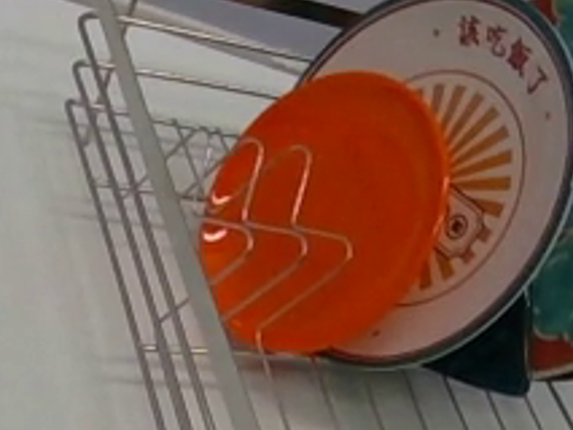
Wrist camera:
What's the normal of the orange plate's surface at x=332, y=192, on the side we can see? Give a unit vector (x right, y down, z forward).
[-0.53, -0.31, -0.79]
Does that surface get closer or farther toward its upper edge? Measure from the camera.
farther
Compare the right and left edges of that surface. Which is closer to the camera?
the right edge
